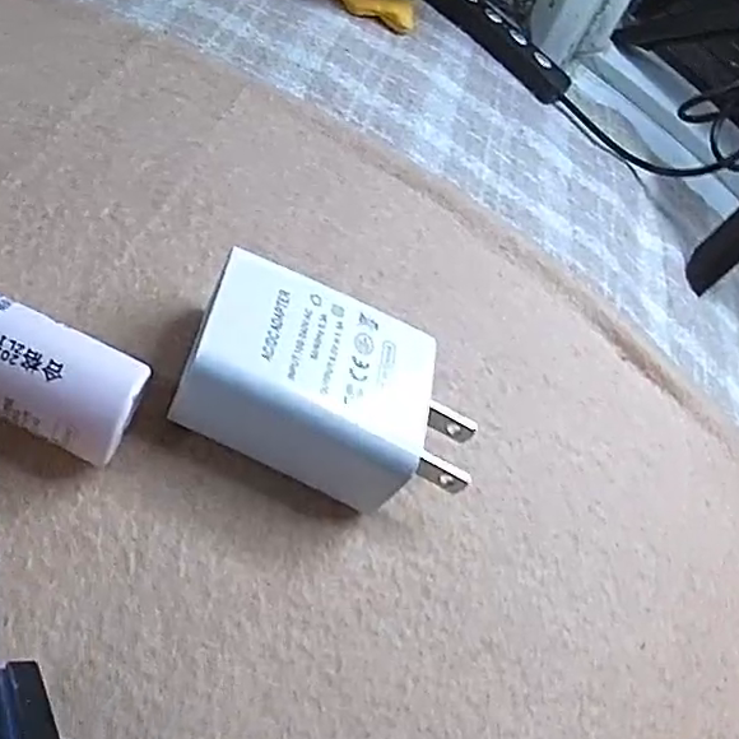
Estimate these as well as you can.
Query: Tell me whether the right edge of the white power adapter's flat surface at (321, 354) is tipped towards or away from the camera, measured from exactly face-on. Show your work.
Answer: Normal (right, down, forward): [0.43, -0.53, -0.73]
Result: Away
